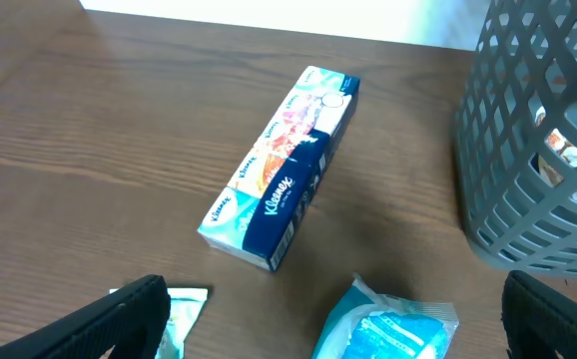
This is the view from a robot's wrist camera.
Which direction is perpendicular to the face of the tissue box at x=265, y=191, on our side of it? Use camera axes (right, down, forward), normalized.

x=-0.06, y=-0.53, z=-0.85

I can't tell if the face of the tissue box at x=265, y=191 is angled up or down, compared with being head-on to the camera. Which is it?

up

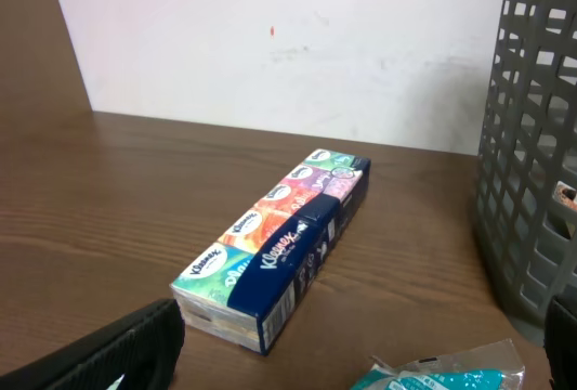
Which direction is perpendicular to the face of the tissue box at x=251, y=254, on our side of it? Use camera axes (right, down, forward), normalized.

x=0.00, y=-0.83, z=-0.56

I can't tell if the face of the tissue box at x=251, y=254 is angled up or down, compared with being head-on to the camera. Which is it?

up

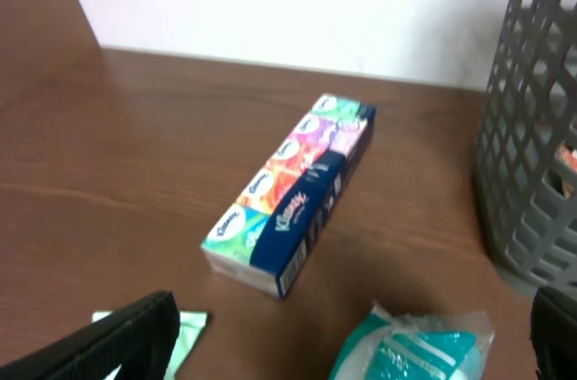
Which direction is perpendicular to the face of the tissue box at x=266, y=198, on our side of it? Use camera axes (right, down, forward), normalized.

x=-0.06, y=-0.66, z=-0.75

